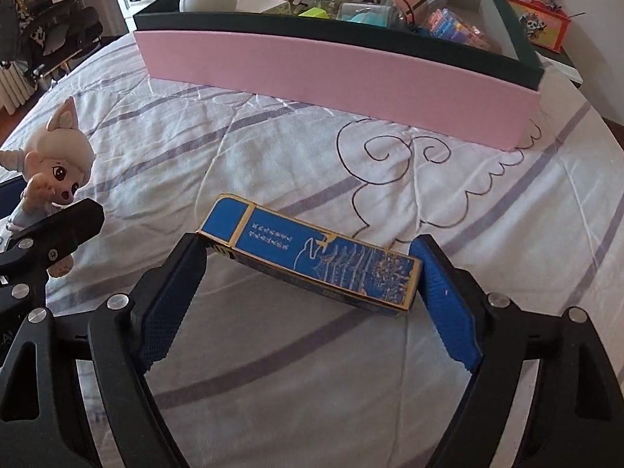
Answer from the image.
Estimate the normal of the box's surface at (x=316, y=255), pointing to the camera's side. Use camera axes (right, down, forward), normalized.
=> x=0.04, y=-0.40, z=-0.92
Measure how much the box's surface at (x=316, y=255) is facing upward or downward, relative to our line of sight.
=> 19 degrees up.
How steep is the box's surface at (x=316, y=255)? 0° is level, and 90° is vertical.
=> 5 degrees.
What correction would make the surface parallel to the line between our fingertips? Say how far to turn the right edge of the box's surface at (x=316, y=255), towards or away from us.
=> Turn it 1 degree towards us.
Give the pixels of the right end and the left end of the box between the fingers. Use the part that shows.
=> (x=415, y=294) and (x=205, y=214)
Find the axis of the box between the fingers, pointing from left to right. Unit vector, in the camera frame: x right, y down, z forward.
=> x=0.93, y=0.35, z=-0.11
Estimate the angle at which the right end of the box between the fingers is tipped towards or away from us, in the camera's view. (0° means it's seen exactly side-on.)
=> 6 degrees towards.
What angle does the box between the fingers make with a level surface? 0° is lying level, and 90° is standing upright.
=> 5 degrees.
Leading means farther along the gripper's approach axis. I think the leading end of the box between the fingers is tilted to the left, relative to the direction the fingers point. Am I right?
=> Yes.
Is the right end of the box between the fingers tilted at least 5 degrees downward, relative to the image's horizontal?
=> Yes.
